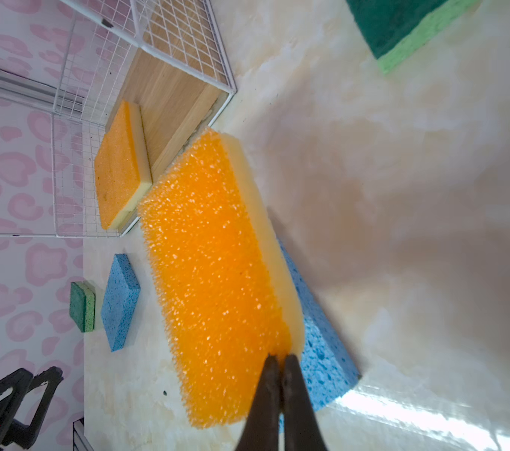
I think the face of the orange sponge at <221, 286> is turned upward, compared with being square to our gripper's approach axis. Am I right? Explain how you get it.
Normal (right, down, forward): (-0.60, -0.08, -0.80)
Fingers: (0.07, -0.45, 0.89)
Result: Yes
